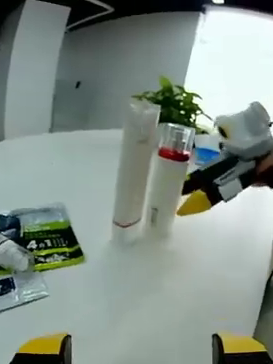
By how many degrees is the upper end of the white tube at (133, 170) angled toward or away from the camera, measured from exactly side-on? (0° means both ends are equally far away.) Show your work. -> Ends: upper (144, 101); lower (123, 241)
Axis, lower to upper (right, down, forward): x=0.14, y=-0.94, z=-0.31
Result: 17 degrees toward the camera.
